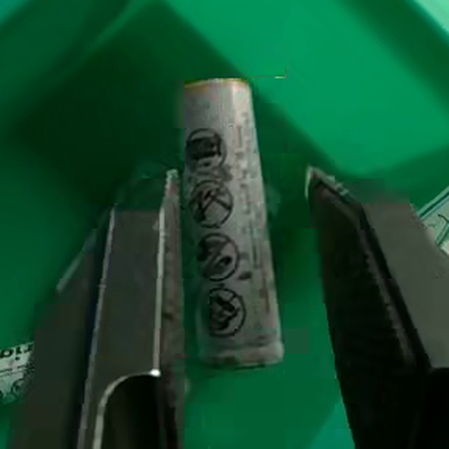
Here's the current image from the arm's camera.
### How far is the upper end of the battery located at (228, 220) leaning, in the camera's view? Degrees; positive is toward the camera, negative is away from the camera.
-11

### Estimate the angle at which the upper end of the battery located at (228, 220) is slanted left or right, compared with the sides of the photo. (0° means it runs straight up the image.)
6° left

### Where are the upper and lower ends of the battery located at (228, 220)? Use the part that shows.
(213, 78) and (243, 368)

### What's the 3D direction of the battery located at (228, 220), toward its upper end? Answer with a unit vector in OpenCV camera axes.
x=-0.10, y=-0.98, z=0.18

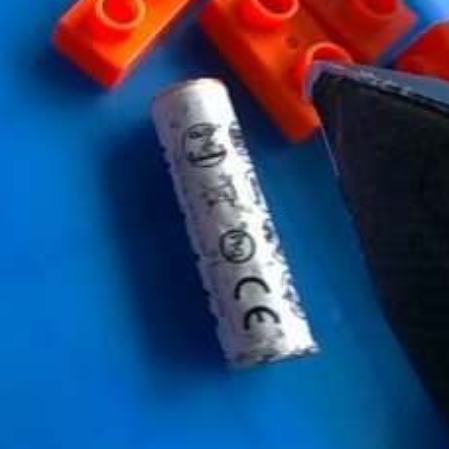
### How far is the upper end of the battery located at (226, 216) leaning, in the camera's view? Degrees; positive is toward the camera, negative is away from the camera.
-14

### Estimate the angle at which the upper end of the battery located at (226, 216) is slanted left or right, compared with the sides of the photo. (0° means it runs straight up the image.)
18° left

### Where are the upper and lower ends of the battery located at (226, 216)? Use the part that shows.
(183, 82) and (272, 361)

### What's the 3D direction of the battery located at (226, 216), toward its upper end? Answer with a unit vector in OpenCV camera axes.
x=-0.26, y=-0.94, z=0.22

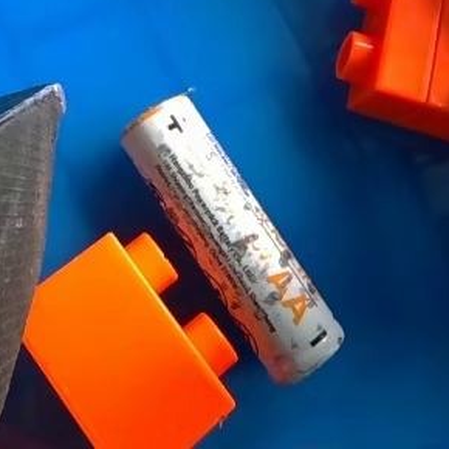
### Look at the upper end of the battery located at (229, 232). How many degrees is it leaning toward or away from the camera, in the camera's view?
4° toward

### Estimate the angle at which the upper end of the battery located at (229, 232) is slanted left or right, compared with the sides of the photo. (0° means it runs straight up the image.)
32° left

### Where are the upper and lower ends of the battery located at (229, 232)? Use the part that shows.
(152, 107) and (314, 370)

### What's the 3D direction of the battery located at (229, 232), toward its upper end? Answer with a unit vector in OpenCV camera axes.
x=-0.53, y=-0.84, z=-0.05

